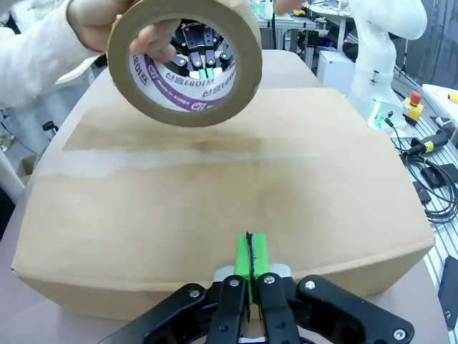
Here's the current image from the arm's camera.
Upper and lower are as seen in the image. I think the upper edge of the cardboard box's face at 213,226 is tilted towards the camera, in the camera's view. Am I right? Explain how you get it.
Normal (right, down, forward): [0.03, -0.71, -0.71]
Result: nope

